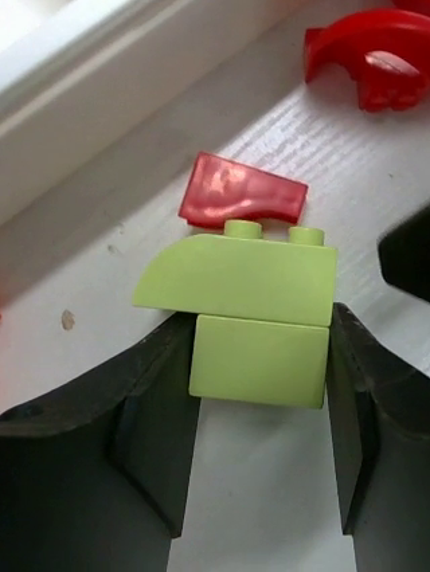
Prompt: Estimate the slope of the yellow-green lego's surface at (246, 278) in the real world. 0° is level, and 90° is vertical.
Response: 2°

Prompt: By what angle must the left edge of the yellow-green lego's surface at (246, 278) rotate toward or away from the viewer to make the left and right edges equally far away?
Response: turn it 4° toward the viewer

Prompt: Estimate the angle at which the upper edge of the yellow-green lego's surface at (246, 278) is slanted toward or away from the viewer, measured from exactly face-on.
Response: 2° away from the viewer

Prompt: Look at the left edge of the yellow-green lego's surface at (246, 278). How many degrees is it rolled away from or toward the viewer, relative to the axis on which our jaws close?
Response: 1° toward the viewer

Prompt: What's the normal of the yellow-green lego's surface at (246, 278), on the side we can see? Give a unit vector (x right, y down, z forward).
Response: [-0.13, -0.03, -0.99]

